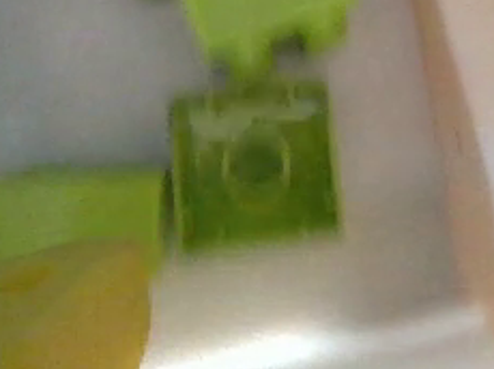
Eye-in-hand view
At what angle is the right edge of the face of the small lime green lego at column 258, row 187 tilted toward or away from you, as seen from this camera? toward me by 5 deg
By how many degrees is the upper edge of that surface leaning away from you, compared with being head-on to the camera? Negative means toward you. -7
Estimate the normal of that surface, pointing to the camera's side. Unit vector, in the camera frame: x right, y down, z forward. (-0.10, 0.12, -0.99)
